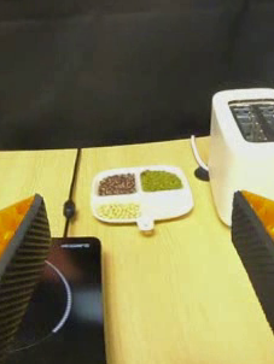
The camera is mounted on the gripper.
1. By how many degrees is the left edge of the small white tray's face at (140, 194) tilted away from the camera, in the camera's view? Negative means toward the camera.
8
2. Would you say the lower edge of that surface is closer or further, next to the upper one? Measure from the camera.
Closer
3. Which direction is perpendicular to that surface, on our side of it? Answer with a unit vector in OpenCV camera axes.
[-0.10, -0.75, -0.65]
